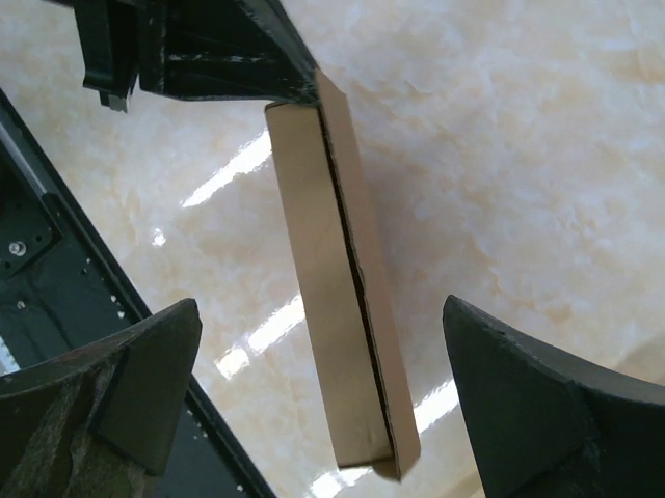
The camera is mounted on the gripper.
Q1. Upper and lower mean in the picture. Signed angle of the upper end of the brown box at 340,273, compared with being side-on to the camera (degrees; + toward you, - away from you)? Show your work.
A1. Ends: upper 299,75; lower 383,482
Axis, lower to upper (right, down, forward): (-0.20, -0.97, 0.13)
Result: -5

